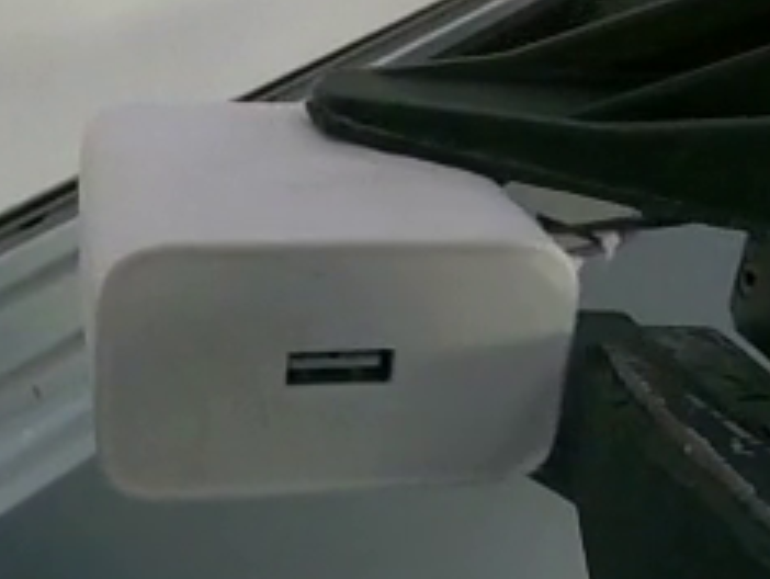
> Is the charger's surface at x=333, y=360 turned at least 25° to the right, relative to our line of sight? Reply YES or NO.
NO
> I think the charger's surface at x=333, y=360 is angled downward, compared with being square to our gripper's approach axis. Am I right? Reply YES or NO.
NO
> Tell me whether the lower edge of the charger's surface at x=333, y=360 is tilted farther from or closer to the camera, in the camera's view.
Farther from the camera
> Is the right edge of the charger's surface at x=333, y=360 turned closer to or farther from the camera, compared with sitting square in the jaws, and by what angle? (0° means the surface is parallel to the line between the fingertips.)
13° farther from the camera
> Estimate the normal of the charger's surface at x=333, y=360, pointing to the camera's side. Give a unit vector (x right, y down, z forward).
(0.25, 0.40, -0.88)
